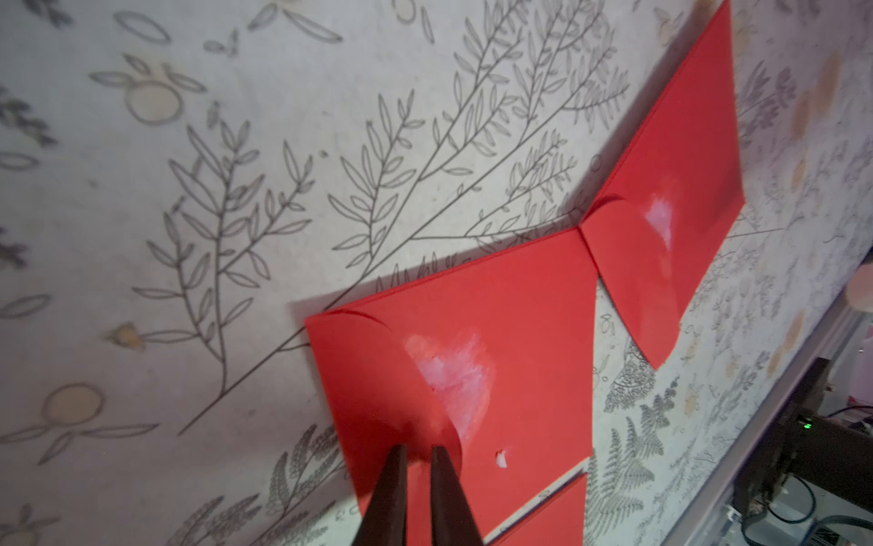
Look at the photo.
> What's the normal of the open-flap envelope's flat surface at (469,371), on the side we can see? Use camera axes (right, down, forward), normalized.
x=0.52, y=0.17, z=-0.84
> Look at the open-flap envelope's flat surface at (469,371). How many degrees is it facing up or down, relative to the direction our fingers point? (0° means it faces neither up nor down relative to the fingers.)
14 deg up
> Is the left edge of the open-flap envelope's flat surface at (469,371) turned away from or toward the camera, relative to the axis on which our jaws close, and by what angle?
29 deg toward
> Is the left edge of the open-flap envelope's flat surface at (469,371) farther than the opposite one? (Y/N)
N
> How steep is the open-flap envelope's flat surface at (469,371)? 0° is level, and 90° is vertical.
2 deg
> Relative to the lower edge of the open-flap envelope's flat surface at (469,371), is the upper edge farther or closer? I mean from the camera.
closer
